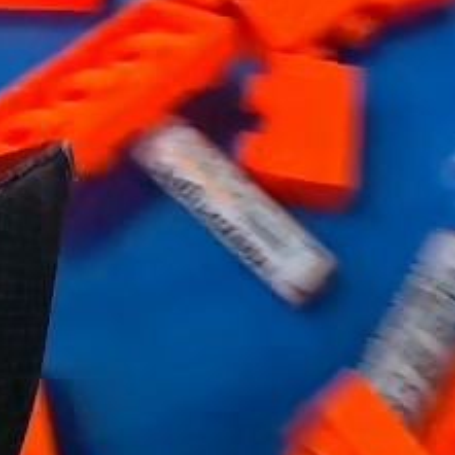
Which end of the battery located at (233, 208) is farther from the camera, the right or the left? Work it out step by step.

Ends: left (150, 127); right (317, 292)
Axis, right to left (right, down, forward): (-0.70, -0.70, 0.14)
Result: left

